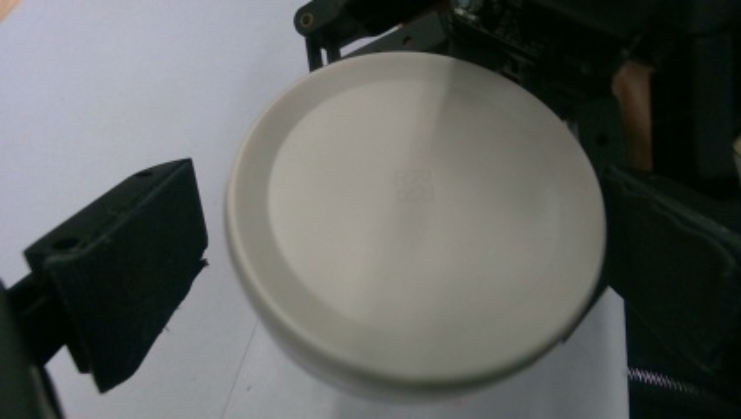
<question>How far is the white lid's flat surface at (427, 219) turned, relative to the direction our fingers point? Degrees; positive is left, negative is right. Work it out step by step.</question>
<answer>Normal (right, down, forward): (0.00, -0.35, -0.94)
Fingers: (0.00, -0.30, 0.95)
Result: 0</answer>
